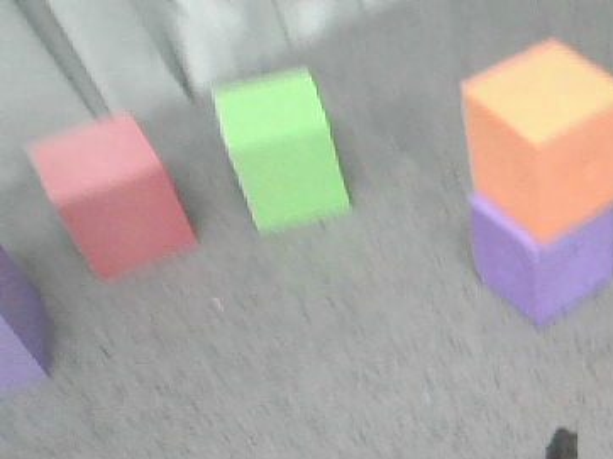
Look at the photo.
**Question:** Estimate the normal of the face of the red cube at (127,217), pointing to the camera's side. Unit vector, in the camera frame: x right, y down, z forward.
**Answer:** x=0.36, y=0.55, z=-0.75

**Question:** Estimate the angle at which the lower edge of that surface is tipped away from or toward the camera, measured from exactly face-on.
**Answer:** 34 degrees away from the camera

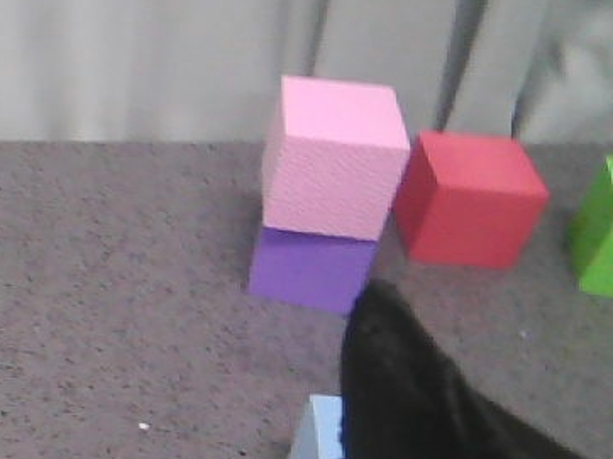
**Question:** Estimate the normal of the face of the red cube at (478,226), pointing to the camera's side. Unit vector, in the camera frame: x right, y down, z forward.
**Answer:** x=0.09, y=0.64, z=-0.76

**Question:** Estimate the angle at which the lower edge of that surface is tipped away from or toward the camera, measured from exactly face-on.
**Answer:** 41 degrees away from the camera

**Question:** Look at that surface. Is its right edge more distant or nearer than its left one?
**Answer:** more distant

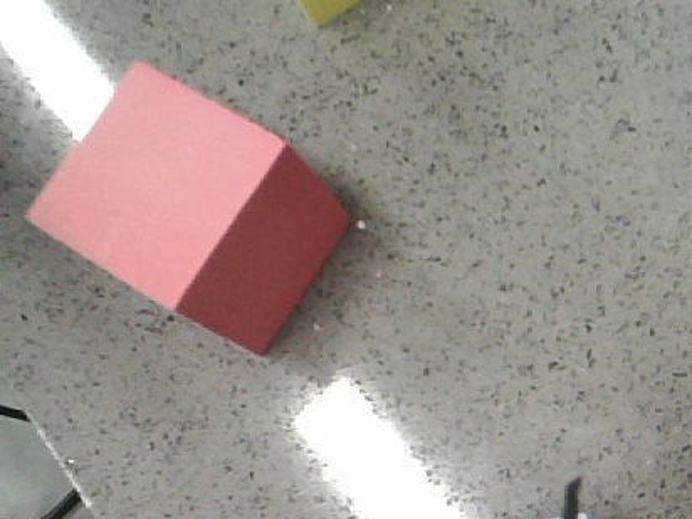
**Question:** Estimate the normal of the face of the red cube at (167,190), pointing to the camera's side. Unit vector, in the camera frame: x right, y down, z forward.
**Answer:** x=-0.33, y=-0.33, z=-0.89

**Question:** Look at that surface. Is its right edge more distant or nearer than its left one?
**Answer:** nearer

